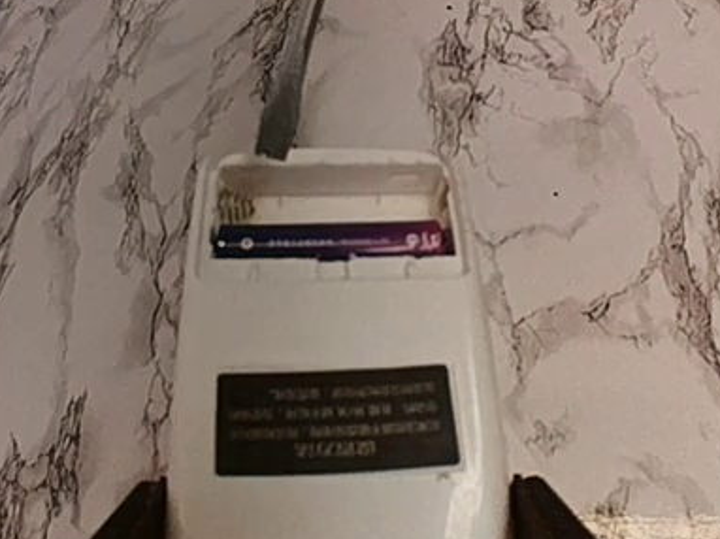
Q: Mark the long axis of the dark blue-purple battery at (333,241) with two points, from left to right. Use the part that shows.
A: (213,242) and (453,238)
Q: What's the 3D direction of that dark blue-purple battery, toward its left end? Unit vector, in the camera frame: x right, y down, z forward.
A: (-1.00, 0.02, -0.07)
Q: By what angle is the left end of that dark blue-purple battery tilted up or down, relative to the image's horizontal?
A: 1 degree down.
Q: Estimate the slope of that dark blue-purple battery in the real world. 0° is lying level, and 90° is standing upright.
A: 19 degrees.
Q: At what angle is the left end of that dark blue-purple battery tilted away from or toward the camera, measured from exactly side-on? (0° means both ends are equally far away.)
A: 2 degrees toward.
